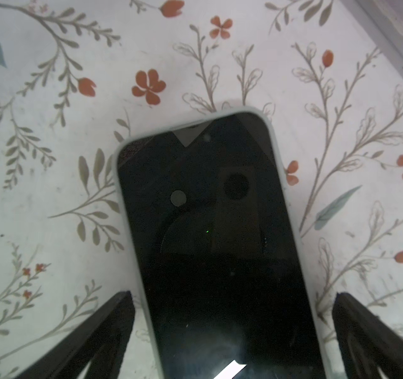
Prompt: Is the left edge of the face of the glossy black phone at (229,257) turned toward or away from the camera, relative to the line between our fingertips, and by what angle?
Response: 1 deg away from the camera

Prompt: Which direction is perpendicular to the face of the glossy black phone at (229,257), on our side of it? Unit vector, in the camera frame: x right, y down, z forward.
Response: (-0.16, 0.00, -0.99)

